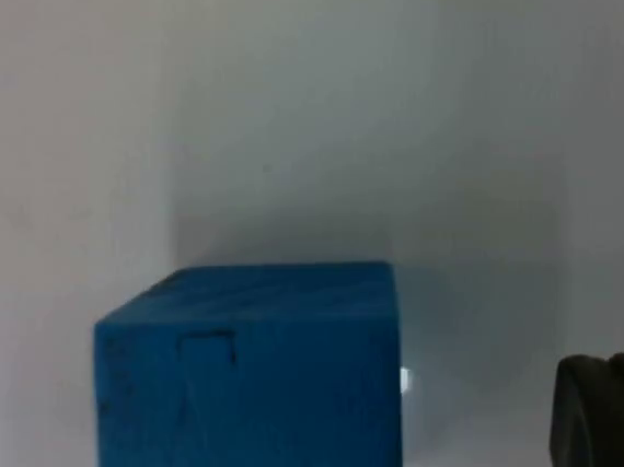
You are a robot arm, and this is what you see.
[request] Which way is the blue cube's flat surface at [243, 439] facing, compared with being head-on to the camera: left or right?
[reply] left
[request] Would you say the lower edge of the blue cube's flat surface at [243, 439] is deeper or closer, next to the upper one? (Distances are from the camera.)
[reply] deeper
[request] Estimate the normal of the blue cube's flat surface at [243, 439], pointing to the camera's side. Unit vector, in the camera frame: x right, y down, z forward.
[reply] (-0.11, 0.16, -0.98)
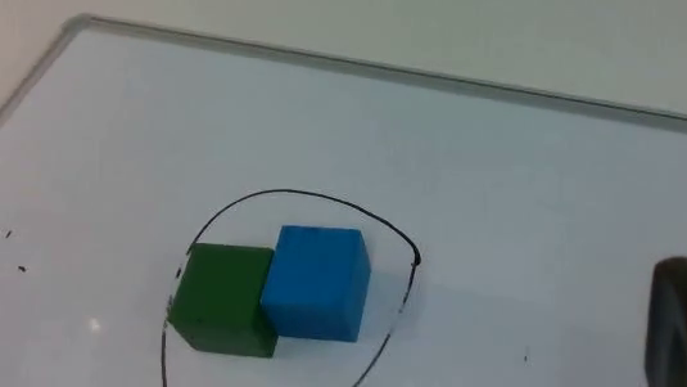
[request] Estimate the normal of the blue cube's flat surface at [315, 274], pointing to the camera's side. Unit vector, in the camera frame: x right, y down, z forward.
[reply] (-0.17, -0.53, -0.83)
